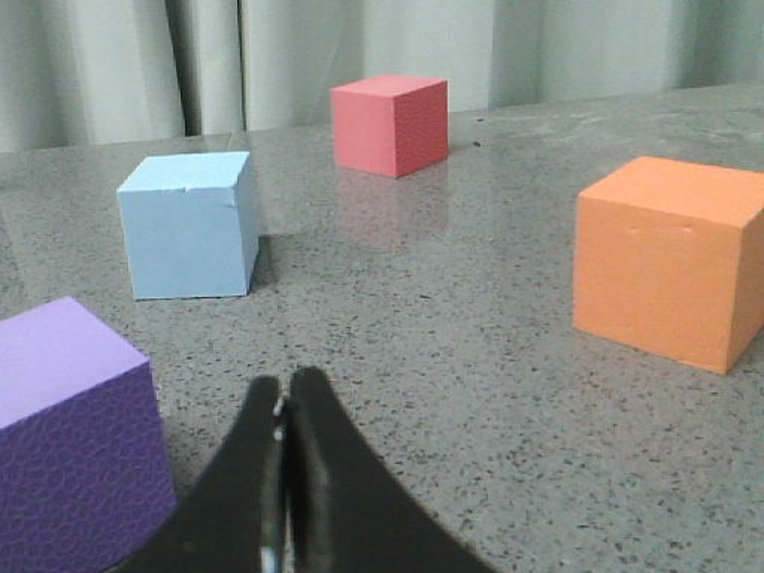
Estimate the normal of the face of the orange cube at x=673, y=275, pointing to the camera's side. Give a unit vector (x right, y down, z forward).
[-0.64, 0.39, -0.66]
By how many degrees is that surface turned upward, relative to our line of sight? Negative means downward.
-24
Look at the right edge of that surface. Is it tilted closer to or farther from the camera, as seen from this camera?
Closer to the camera
